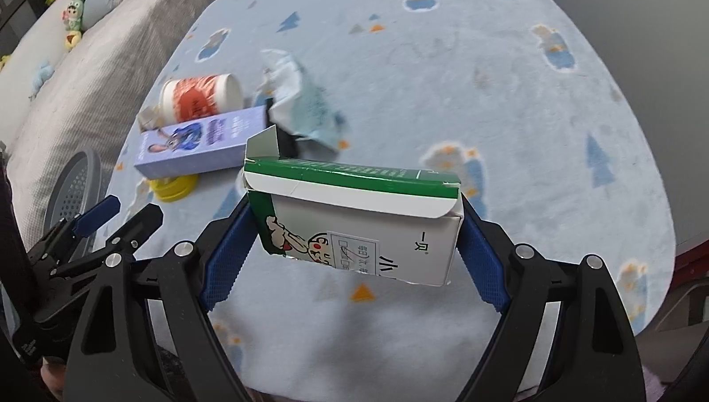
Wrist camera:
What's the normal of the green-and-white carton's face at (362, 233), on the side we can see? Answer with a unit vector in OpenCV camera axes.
x=-0.26, y=0.57, z=-0.78

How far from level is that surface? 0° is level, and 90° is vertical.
55 deg

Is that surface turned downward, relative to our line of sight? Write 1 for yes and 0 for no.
1

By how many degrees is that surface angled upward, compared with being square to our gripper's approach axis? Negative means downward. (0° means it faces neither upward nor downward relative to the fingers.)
-5

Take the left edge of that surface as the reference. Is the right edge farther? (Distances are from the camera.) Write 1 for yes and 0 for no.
0

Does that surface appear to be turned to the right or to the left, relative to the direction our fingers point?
left

